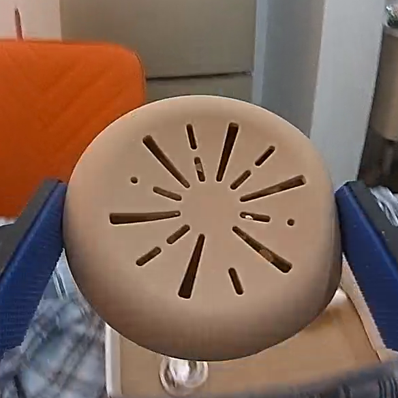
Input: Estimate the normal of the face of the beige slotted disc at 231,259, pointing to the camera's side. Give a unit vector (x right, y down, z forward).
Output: (0.08, -0.41, -0.91)
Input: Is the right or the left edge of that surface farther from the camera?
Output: Right
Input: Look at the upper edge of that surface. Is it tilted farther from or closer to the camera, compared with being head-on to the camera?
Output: Farther
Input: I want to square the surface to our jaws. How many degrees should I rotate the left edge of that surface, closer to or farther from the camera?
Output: Turn it farther from the camera by 4°
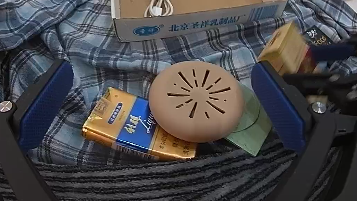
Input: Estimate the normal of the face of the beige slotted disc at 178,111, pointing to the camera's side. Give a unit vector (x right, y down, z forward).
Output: (0.16, -0.56, -0.81)
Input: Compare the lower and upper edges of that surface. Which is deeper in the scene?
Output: Upper
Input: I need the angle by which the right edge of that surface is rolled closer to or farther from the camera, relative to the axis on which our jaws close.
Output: Farther by 5°
